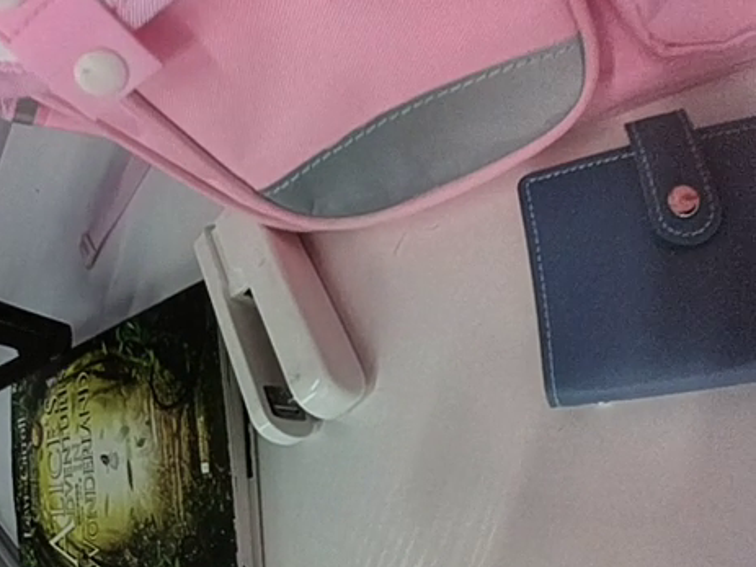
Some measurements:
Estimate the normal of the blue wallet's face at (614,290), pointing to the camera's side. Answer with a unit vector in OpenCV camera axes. [-0.57, -0.26, -0.78]
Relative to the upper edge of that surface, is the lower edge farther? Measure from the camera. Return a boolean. false
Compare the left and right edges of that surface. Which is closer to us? right
